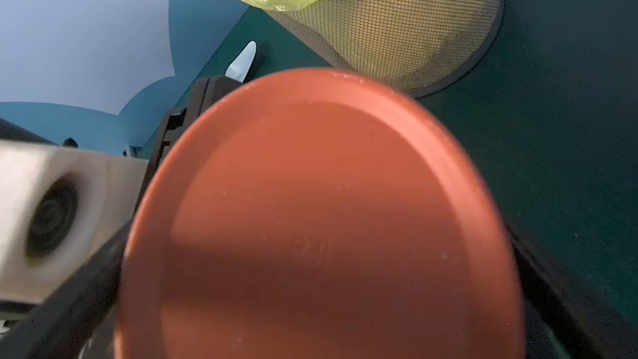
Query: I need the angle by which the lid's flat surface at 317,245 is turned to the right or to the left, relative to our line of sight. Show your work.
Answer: Normal (right, down, forward): [-0.07, 0.04, -1.00]
Result: 4 degrees left
